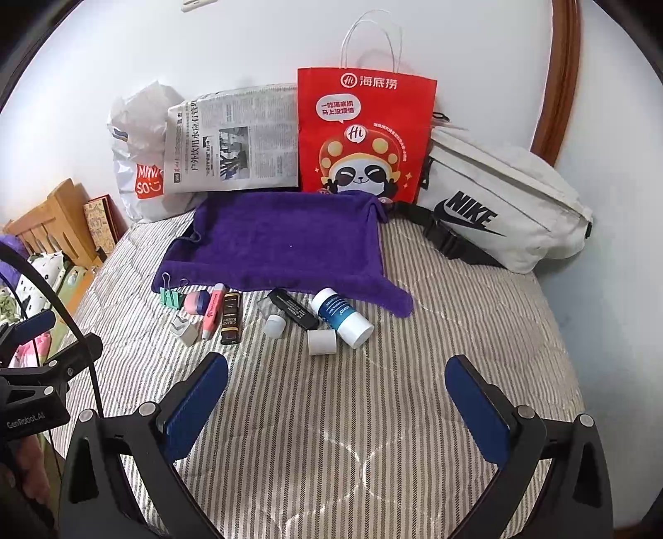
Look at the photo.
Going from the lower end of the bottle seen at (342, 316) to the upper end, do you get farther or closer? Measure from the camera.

Farther.

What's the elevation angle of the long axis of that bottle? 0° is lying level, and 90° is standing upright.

3°.

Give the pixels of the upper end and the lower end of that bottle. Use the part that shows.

(319, 292) and (365, 341)

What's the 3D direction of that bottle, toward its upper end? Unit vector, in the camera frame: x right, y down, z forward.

(-0.62, -0.60, 0.50)

